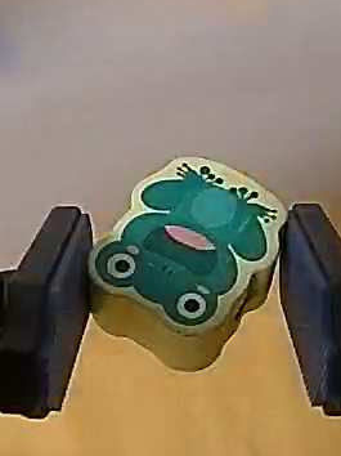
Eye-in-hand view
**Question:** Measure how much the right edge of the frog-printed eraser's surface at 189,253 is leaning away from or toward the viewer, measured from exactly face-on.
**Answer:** 6° away

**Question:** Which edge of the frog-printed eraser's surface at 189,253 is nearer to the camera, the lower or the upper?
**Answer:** lower

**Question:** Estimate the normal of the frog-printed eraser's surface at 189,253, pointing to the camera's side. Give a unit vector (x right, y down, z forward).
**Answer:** (0.09, -0.39, -0.92)

